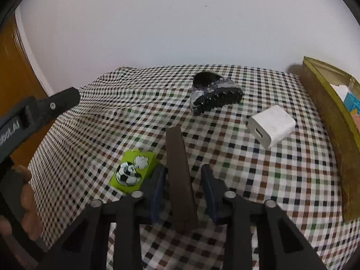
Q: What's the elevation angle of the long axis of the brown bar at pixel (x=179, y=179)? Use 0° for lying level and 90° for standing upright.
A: 2°.
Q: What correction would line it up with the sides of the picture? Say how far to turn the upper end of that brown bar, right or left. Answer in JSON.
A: {"turn": "right", "degrees": 8}
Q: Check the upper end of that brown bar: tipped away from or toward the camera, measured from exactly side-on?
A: Away.
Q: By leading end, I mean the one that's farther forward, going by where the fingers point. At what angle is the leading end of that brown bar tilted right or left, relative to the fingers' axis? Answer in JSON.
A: {"direction": "left", "degrees": 9}
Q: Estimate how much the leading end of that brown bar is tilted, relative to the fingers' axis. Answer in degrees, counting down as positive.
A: -34
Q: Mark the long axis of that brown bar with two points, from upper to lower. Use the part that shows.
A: (x=172, y=126) and (x=187, y=232)
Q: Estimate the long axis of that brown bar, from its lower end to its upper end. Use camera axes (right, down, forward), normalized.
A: (-0.13, -0.77, 0.63)
